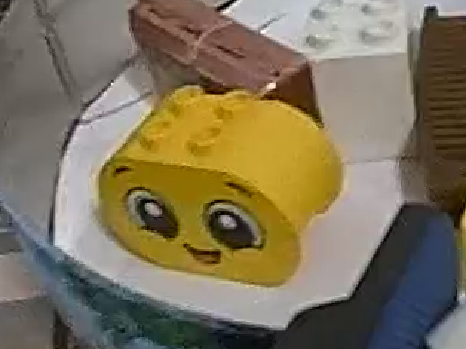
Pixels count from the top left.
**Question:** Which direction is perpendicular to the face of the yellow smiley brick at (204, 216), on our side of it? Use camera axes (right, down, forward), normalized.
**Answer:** [-0.43, 0.61, -0.67]

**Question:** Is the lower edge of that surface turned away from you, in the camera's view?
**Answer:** Yep

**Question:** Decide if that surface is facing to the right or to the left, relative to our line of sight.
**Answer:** Left

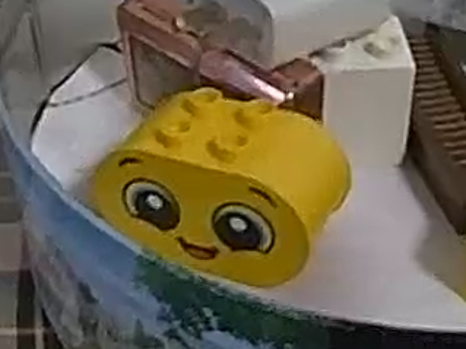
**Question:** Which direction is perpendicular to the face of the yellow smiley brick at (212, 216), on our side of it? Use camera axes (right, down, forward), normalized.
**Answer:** [-0.40, 0.55, -0.73]

